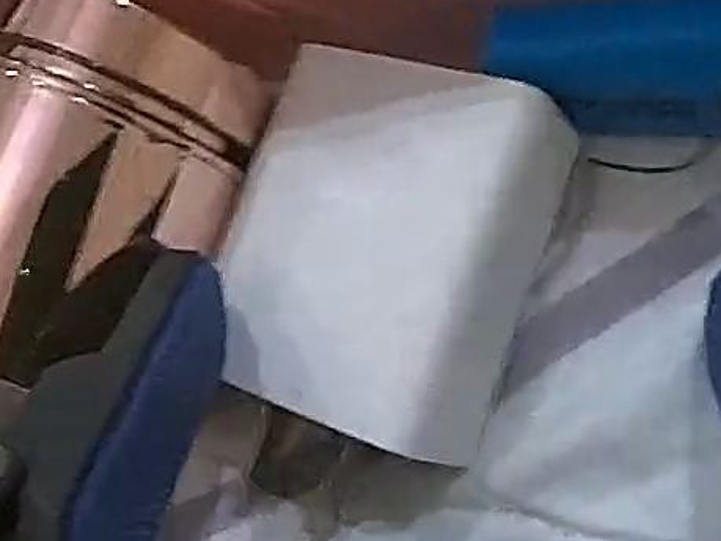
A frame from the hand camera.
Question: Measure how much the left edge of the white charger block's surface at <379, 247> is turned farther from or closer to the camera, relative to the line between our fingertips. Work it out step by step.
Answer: Normal (right, down, forward): (-0.22, -0.28, -0.93)
Line between the fingertips: (1.00, 0.01, -0.10)
Result: Farther by 8°

